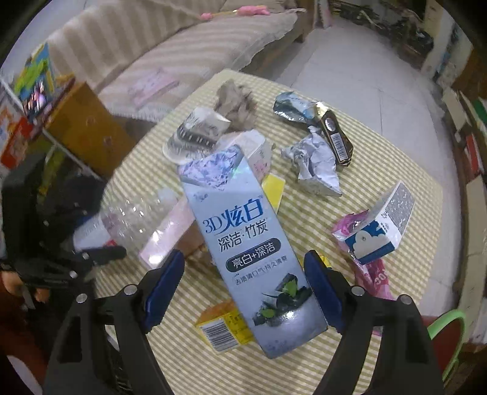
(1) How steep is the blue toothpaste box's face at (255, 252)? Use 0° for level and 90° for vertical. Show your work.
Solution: Normal (right, down, forward): [0.07, -0.22, -0.97]
Up: [-0.09, -0.37, -0.92]
Result: 13°
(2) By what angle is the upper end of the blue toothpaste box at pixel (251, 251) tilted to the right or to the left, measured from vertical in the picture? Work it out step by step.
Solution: Ends: upper (208, 153); lower (297, 347)
Result: to the left by 25°
